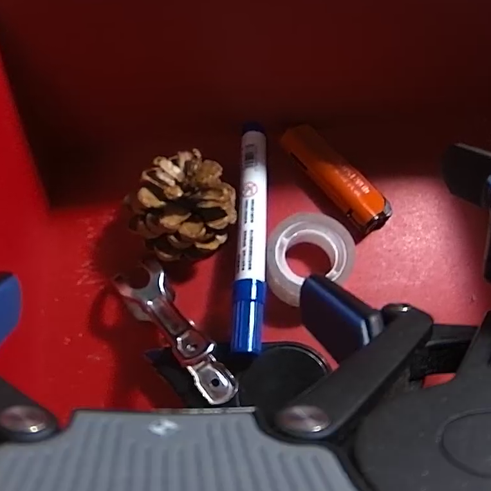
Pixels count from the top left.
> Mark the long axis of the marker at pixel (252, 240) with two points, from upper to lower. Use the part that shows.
(254, 127) and (246, 354)
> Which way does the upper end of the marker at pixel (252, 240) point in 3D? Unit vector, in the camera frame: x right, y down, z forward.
[0.04, -0.86, 0.51]
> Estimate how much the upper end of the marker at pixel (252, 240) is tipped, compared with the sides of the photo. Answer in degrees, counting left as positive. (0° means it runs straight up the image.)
-2
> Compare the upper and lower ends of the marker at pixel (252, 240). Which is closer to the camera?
The lower end.
